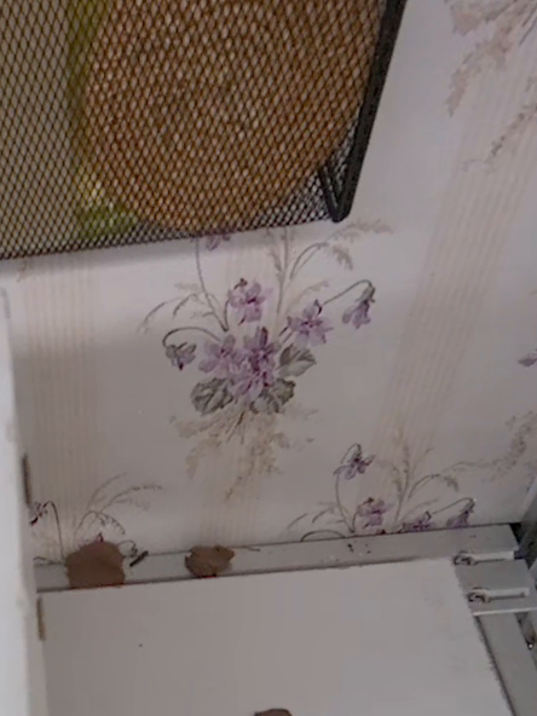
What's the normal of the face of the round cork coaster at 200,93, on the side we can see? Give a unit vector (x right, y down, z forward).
x=0.20, y=0.65, z=-0.73
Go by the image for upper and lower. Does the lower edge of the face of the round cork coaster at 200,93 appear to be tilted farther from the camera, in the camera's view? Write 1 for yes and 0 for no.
1
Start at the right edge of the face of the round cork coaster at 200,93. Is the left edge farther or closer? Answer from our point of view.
Closer
